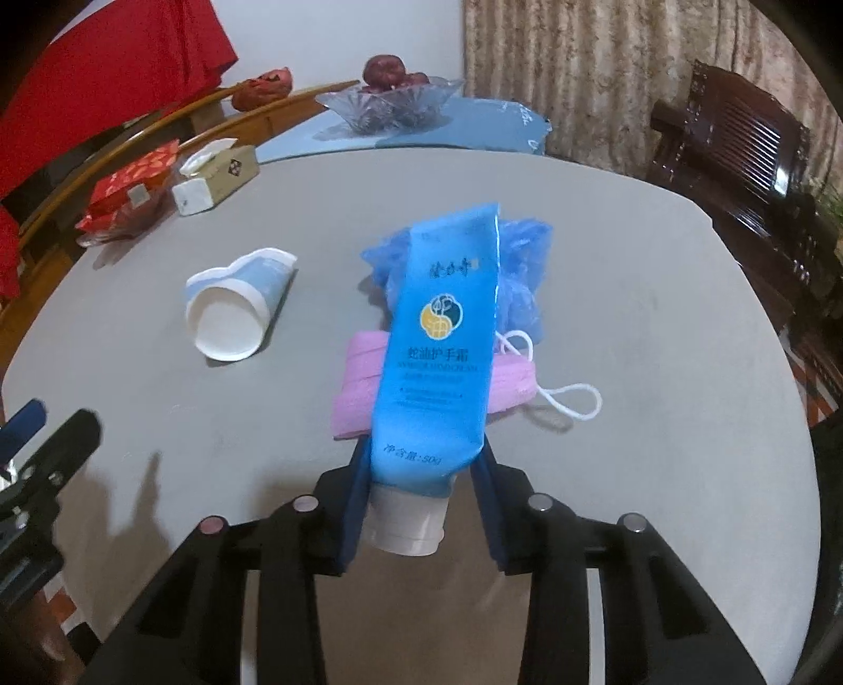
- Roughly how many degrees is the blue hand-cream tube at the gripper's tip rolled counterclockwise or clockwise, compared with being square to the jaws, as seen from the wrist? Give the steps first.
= Ends: upper (462, 198); lower (401, 554)
Axis, lower to upper (right, down, forward): [0.17, -0.95, 0.26]
Fingers: [0.00, -0.21, 0.98]
Result: clockwise by 11°
